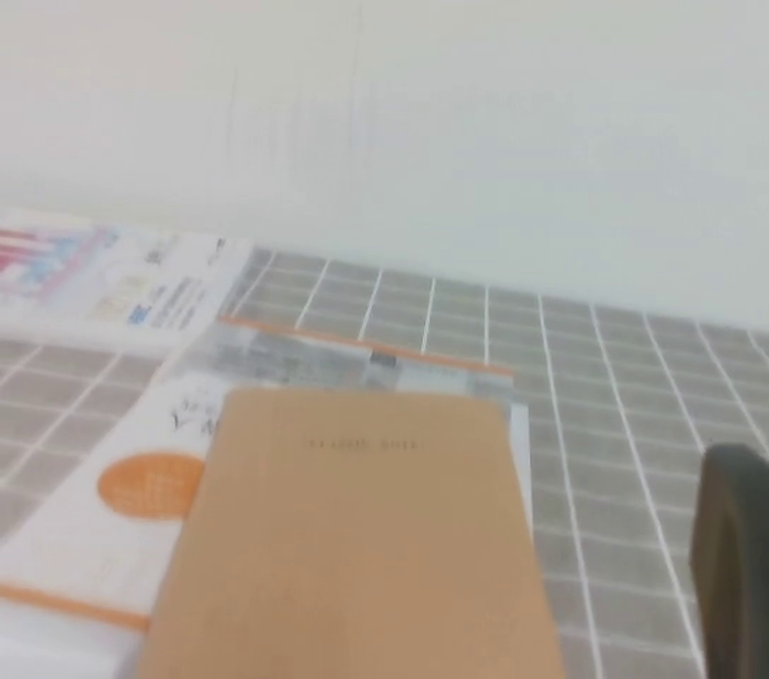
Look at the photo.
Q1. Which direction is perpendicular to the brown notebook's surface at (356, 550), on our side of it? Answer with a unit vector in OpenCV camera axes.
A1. (0.09, -0.90, -0.43)

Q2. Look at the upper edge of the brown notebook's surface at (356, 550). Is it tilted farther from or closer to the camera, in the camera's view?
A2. farther

